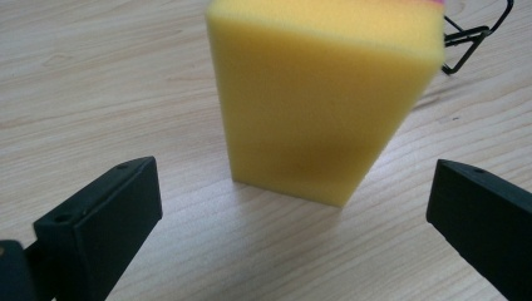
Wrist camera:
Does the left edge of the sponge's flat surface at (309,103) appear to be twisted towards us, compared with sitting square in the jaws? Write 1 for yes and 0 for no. 0
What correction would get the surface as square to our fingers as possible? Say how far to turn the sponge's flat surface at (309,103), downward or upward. turn it upward by 39 degrees
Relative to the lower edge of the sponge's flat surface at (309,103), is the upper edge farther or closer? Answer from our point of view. closer
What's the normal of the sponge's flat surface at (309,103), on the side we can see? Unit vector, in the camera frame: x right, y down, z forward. (-0.24, 0.81, -0.53)
